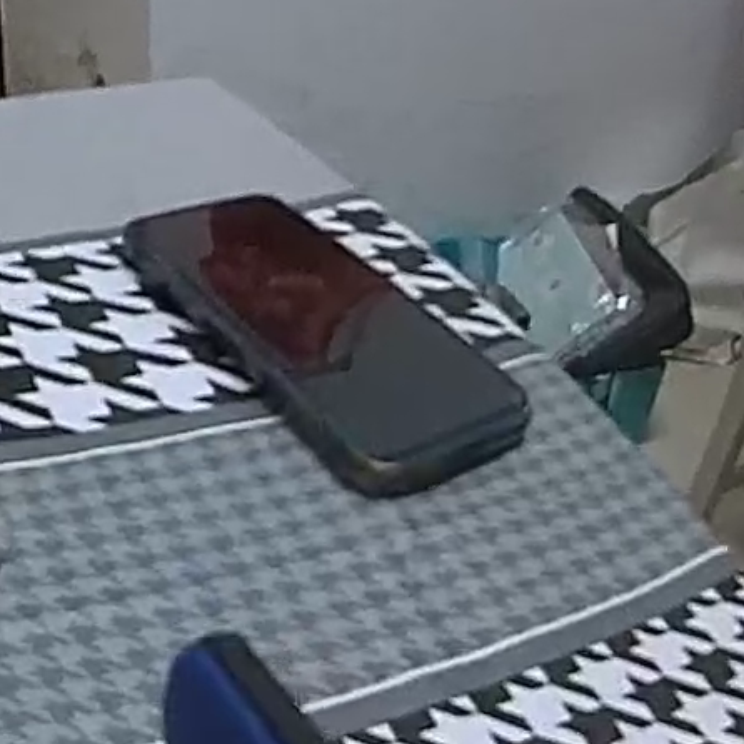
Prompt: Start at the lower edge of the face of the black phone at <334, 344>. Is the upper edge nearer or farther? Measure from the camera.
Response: Farther.

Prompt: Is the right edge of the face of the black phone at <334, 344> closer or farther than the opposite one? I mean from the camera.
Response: Farther.

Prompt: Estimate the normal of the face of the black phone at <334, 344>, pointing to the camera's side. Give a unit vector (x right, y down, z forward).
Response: [0.19, -0.81, -0.55]

